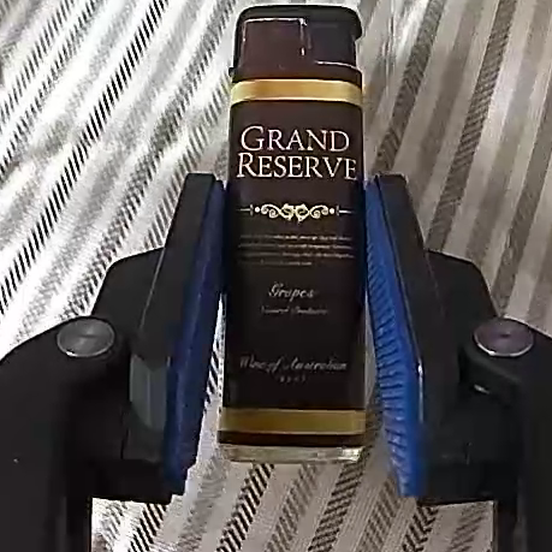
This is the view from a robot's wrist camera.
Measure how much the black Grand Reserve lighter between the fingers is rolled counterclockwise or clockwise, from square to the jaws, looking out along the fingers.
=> 1 degree clockwise.
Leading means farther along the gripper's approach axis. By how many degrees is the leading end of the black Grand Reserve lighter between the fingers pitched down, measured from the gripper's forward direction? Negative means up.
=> -47
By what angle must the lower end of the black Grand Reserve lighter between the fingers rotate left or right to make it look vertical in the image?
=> 0 degrees.
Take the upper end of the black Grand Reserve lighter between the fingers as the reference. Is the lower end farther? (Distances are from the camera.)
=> No.
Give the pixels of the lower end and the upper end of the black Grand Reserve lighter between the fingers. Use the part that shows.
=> (295,461) and (298,6)
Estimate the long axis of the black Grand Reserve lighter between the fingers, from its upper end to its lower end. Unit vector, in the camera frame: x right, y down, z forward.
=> [-0.02, 0.99, -0.12]
